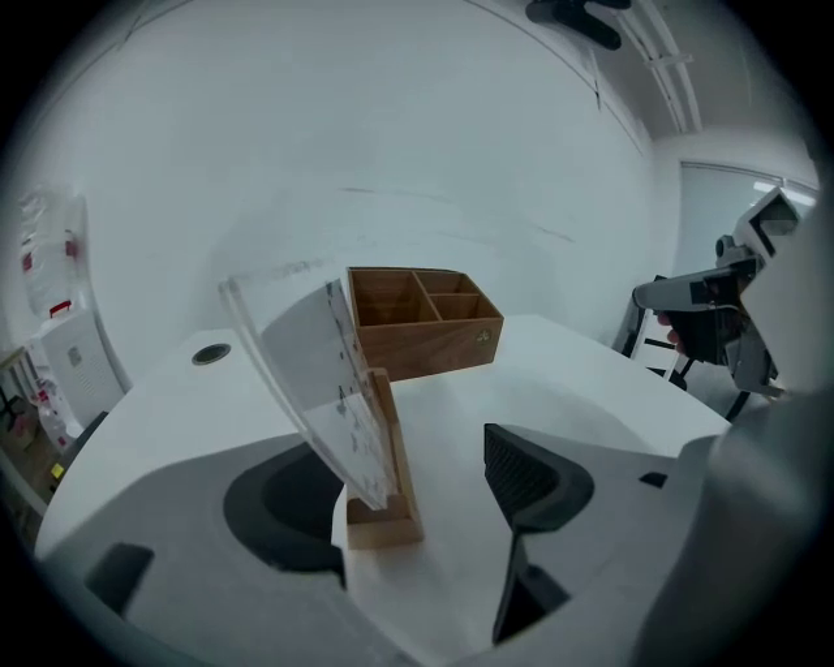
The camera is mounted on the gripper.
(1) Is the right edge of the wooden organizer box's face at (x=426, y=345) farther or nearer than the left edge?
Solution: farther
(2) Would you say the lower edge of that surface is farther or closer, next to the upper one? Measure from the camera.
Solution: farther
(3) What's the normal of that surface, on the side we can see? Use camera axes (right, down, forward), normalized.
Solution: (0.33, 0.45, -0.83)
